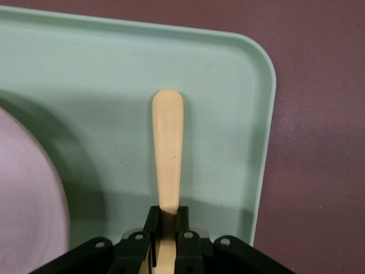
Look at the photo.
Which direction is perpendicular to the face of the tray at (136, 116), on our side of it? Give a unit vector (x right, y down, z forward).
(-0.01, 0.08, -1.00)
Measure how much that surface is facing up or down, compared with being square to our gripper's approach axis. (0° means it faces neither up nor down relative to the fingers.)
2 degrees up
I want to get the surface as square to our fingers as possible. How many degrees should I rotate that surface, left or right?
Turn it 1 degree right
